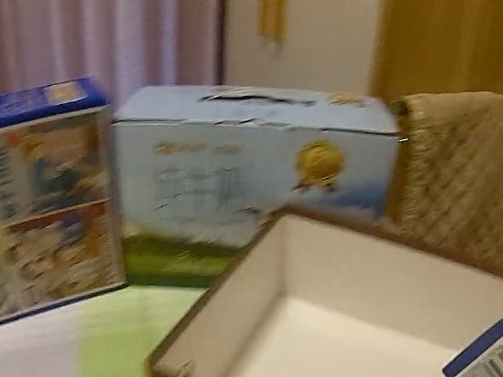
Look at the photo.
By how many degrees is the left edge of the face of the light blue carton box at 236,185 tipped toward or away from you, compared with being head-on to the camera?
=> Away by 5°.
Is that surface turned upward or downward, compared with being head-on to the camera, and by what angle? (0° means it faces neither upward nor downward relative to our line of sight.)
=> Down by 27°.
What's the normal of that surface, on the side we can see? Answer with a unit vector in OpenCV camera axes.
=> [-0.05, 0.46, -0.89]
